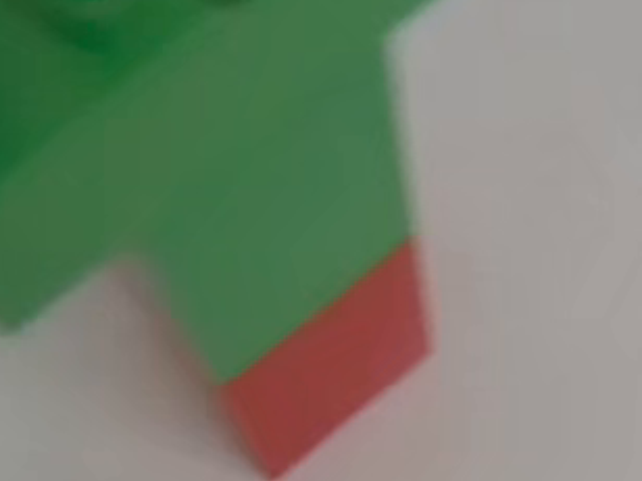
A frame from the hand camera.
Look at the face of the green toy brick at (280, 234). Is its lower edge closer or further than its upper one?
further

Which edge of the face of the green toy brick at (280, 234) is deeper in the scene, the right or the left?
right

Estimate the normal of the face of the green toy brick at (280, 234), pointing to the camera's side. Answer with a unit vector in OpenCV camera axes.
[0.59, 0.70, -0.41]

